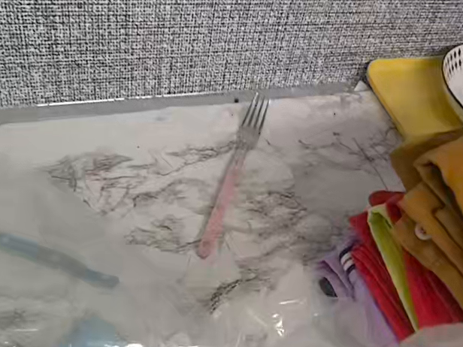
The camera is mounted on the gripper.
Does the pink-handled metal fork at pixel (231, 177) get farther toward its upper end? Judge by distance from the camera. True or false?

true

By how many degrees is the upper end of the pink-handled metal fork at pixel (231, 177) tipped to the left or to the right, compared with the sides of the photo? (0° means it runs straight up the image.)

right by 21 degrees

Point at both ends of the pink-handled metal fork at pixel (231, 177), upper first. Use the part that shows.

(262, 93) and (201, 257)

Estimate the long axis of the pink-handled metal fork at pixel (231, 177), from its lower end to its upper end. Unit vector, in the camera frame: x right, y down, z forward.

(0.27, -0.68, 0.68)

